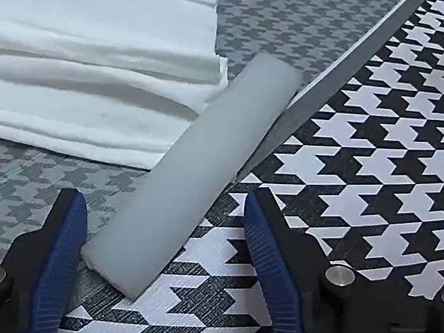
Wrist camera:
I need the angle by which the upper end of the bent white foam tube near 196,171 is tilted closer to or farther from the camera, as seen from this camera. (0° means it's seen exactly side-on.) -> 28 deg farther
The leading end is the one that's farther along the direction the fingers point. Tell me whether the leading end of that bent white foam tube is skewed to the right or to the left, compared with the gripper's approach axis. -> right
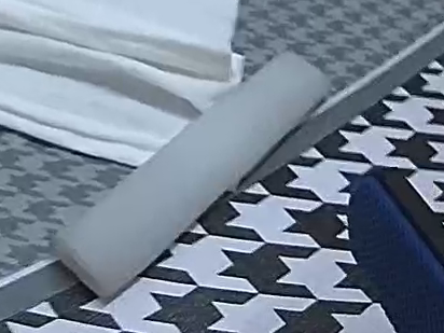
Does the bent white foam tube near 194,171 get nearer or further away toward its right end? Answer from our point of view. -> further away
